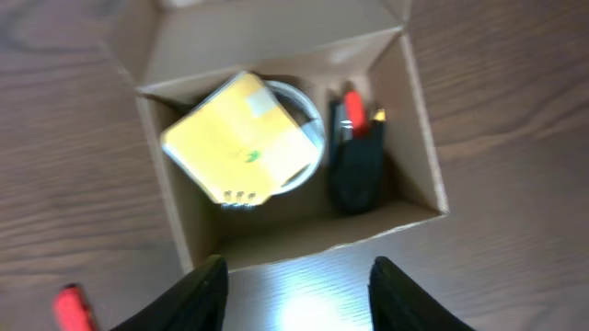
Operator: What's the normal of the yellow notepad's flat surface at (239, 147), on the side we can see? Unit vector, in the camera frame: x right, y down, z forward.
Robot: [0.01, -0.02, -1.00]
